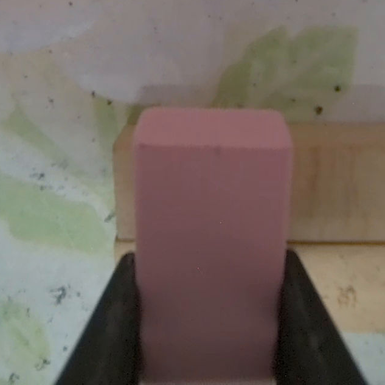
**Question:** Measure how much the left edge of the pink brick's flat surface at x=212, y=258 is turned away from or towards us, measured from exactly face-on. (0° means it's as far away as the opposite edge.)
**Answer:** Away by 2 degrees.

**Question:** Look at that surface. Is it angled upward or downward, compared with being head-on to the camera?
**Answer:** Down.

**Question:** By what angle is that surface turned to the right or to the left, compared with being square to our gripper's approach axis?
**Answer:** Left by 2 degrees.

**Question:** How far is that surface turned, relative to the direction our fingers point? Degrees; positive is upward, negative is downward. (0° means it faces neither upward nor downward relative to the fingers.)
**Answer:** 12

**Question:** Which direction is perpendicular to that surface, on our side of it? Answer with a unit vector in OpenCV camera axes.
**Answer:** (-0.06, 0.56, -0.83)

